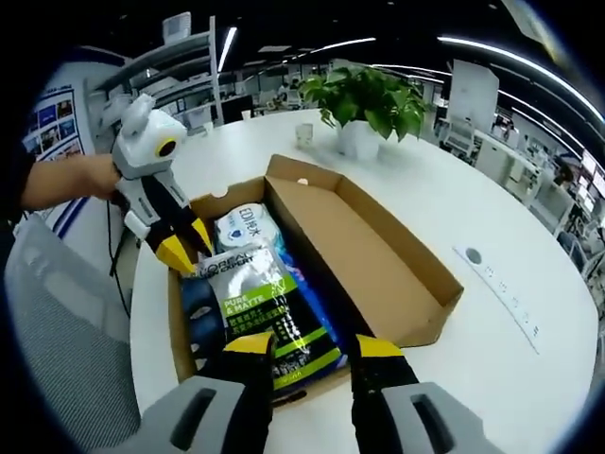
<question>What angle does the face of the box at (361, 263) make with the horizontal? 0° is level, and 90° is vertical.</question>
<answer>30 degrees</answer>
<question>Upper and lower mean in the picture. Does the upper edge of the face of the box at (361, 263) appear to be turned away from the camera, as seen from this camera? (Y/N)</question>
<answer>Y</answer>
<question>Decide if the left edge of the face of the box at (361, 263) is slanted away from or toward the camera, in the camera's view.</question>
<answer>Toward</answer>
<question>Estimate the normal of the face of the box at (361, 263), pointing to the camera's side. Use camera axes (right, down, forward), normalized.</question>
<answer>(0.41, -0.80, -0.44)</answer>
